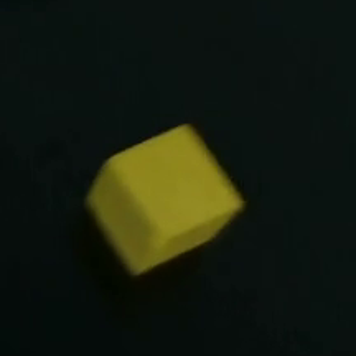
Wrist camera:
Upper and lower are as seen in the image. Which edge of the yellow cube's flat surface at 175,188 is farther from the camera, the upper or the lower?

the upper edge

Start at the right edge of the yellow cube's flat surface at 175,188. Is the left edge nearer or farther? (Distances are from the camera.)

nearer

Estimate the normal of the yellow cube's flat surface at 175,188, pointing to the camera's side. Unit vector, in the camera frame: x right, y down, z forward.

x=0.30, y=-0.41, z=-0.86

